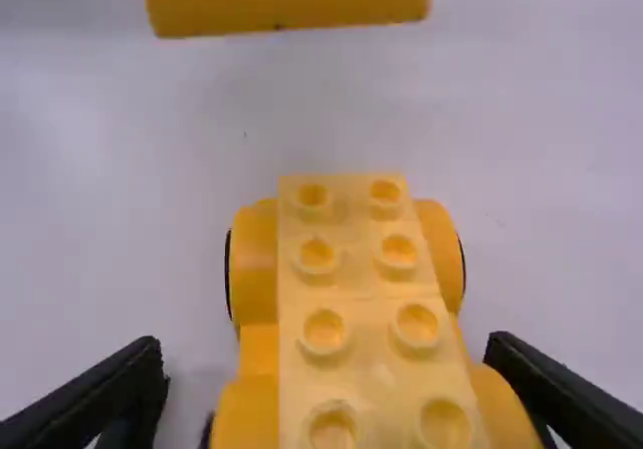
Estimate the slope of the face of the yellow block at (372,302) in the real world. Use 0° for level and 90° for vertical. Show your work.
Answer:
Normal (right, down, forward): (0.01, -0.65, -0.76)
Up: (0.02, -0.66, -0.75)
Result: 1°.
